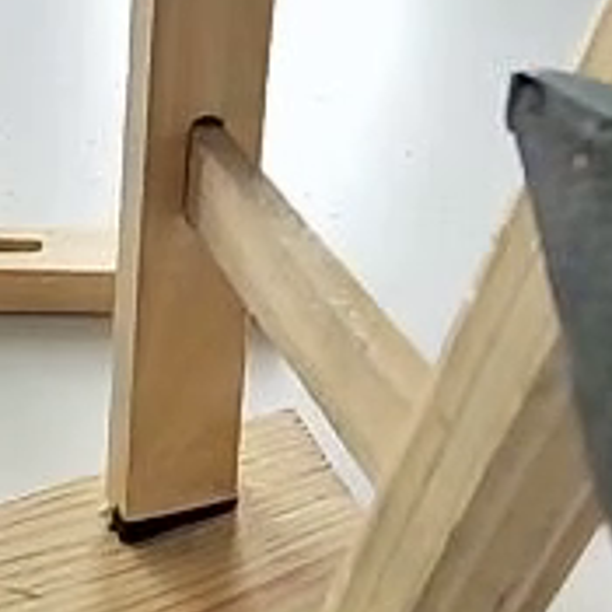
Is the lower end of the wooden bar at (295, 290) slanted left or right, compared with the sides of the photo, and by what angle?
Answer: 37 degrees right
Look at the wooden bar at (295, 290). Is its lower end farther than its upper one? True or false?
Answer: false
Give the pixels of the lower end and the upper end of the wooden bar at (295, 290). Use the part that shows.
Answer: (417, 451) and (182, 141)
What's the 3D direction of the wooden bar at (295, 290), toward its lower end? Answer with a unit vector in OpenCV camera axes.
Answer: x=0.46, y=0.59, z=-0.67
